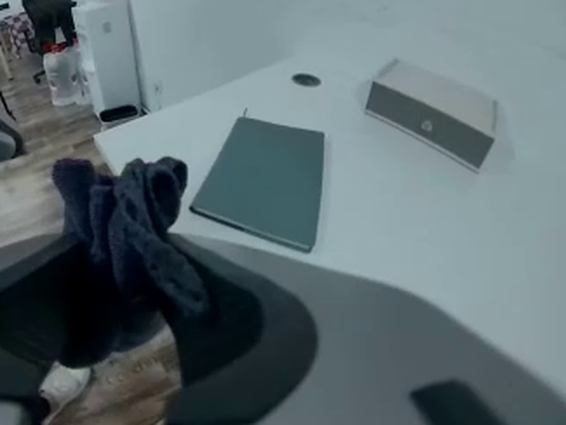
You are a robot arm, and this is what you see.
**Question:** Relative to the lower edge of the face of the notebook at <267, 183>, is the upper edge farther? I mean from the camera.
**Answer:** Yep

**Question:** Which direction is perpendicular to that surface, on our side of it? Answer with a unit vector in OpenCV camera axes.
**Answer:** [0.24, -0.61, -0.75]

